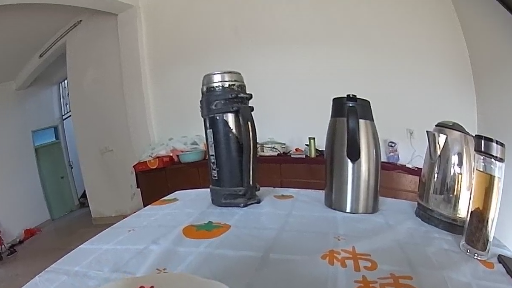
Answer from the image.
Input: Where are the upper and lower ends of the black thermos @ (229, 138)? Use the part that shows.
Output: (225, 70) and (233, 207)
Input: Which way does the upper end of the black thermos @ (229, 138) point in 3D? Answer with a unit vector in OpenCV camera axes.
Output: x=-0.03, y=-1.00, z=0.00
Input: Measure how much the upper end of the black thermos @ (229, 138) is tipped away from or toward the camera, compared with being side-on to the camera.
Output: 1 deg away from the camera
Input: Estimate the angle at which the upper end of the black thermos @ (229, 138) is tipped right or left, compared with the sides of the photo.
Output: 3 deg left
